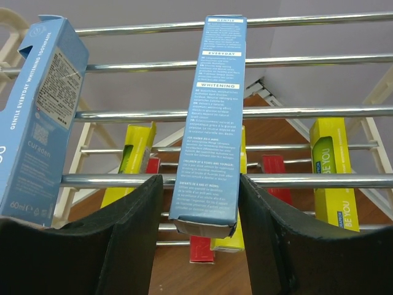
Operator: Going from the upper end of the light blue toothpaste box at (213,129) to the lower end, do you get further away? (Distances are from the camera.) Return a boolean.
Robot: False
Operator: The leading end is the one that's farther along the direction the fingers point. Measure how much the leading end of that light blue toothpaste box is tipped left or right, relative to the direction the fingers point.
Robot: Right by 7°
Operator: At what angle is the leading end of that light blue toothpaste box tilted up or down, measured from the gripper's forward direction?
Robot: Up by 13°
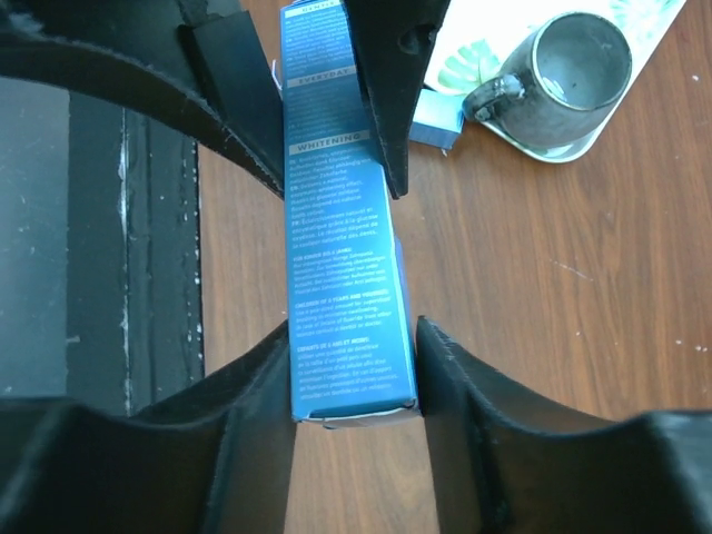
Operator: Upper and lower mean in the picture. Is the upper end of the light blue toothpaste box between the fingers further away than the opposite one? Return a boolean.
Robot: True
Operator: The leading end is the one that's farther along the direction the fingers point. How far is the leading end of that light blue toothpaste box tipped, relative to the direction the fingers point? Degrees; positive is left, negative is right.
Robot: 8
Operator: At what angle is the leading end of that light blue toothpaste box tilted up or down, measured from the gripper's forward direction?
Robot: Up by 16°
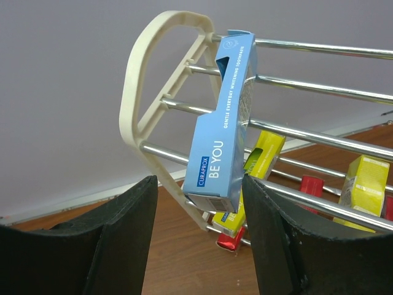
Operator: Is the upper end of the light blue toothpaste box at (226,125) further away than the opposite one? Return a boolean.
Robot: True
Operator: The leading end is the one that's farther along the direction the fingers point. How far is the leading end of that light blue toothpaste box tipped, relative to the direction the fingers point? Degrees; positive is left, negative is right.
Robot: -13
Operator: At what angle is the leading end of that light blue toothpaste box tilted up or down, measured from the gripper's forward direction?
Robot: Up by 10°
